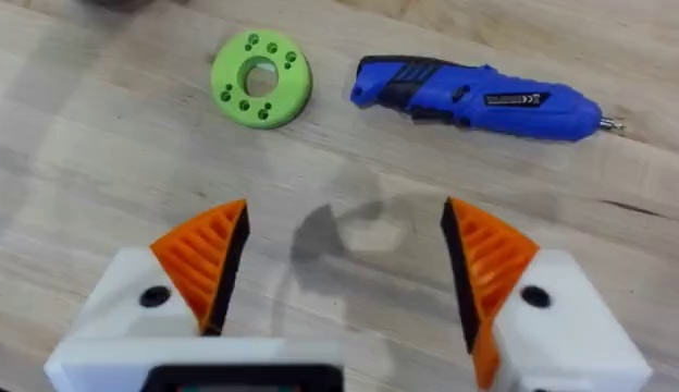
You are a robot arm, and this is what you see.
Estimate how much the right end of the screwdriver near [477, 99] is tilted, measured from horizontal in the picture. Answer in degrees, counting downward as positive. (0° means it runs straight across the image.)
11

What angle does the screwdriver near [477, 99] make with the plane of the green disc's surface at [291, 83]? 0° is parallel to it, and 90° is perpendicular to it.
3 deg

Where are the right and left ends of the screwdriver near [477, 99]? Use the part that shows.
[624, 127] and [354, 75]

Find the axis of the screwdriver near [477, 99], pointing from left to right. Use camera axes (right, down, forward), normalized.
x=0.97, y=0.23, z=-0.12

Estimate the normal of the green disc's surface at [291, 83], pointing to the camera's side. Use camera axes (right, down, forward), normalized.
x=-0.06, y=-0.02, z=-1.00

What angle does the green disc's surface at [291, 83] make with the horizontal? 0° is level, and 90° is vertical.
0 deg

